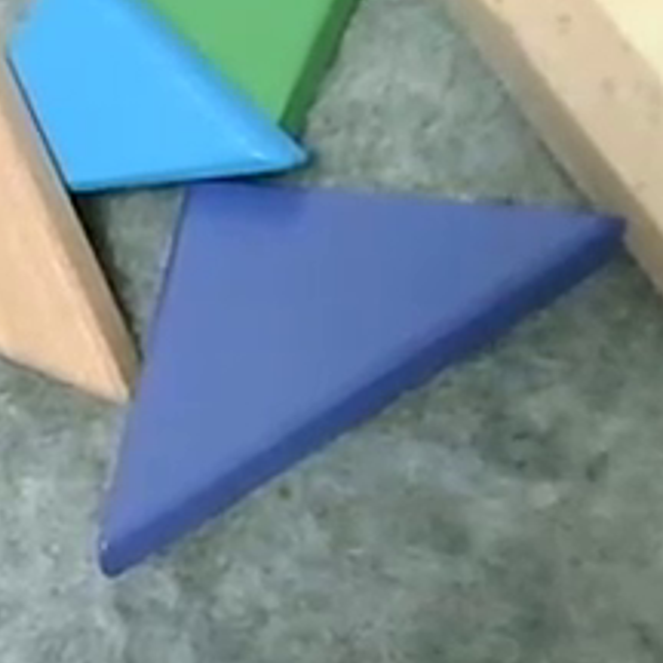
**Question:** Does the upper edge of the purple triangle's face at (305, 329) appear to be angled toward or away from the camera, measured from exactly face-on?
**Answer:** Away.

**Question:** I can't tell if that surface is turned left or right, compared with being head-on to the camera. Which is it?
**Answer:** Left.

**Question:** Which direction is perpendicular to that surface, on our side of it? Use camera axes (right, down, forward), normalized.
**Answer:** [-0.12, -0.51, -0.85]

